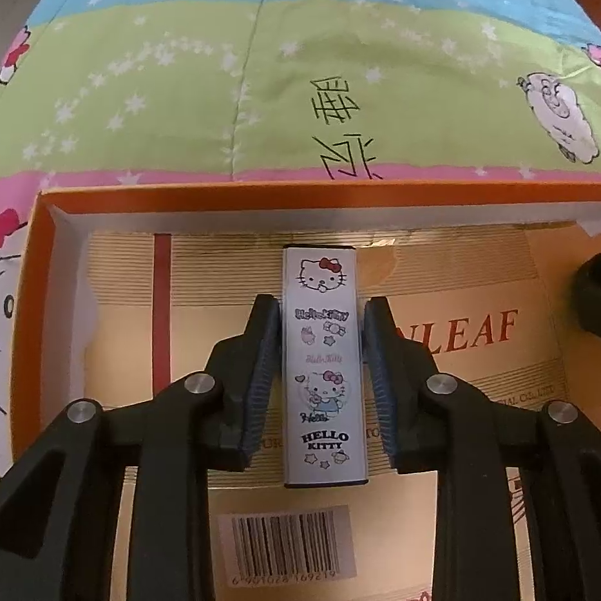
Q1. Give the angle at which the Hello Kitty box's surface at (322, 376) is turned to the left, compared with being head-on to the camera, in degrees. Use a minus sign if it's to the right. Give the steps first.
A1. Normal (right, down, forward): x=0.07, y=-0.29, z=-0.95
Result: -7

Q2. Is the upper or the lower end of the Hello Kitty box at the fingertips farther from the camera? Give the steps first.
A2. Ends: upper (317, 244); lower (330, 487)
Axis, lower to upper (right, down, forward): x=-0.03, y=-0.96, z=0.29
Result: the upper end

